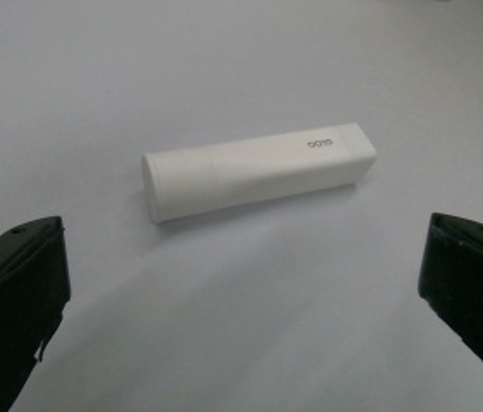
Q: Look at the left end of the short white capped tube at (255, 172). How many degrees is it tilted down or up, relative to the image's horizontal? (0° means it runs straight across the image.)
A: 12 deg down
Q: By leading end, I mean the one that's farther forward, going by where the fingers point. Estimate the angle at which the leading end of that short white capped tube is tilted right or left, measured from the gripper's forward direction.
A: 72 deg right
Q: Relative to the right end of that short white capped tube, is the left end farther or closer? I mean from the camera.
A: Closer
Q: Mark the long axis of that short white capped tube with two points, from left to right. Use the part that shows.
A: (145, 195) and (375, 147)
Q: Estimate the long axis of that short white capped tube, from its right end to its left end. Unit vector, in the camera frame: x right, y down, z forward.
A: x=-0.91, y=0.22, z=-0.35
